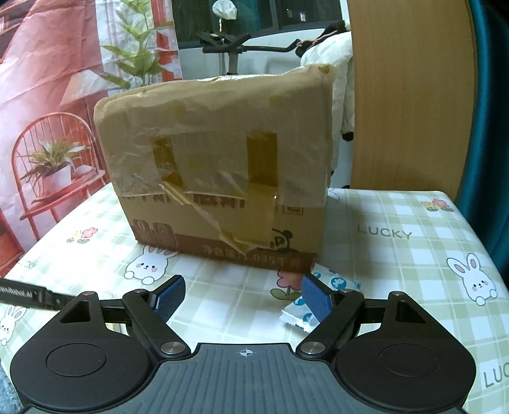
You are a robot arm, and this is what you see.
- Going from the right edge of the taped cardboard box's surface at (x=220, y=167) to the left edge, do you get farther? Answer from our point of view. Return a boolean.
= true
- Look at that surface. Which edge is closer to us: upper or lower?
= upper
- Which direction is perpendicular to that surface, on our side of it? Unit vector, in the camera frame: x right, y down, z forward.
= (-0.29, 0.54, -0.79)
